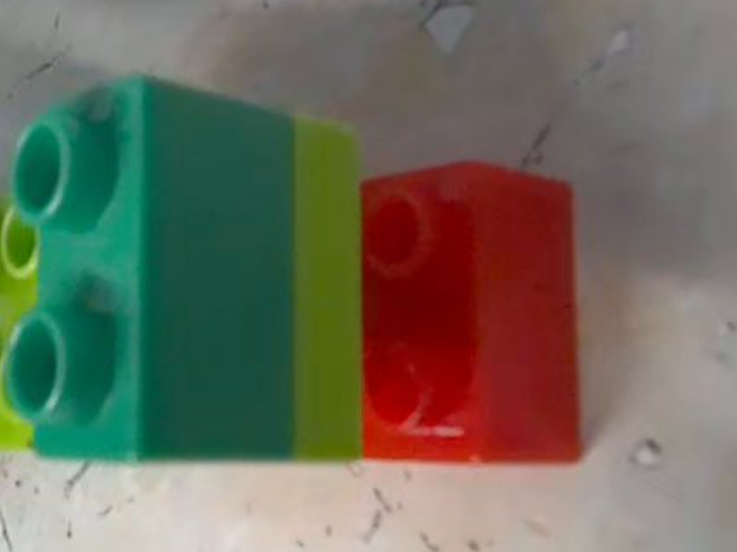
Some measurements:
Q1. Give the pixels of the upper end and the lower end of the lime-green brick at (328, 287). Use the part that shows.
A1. (327, 117) and (329, 459)

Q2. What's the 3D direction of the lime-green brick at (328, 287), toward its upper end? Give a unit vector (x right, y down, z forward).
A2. x=-0.01, y=-1.00, z=0.08

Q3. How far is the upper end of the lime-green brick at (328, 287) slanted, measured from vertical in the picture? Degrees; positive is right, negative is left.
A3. 0

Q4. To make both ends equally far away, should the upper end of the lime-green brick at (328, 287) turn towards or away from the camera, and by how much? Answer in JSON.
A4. {"turn": "towards", "degrees": 4}

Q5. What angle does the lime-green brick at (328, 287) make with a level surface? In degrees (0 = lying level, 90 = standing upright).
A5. 2 deg.

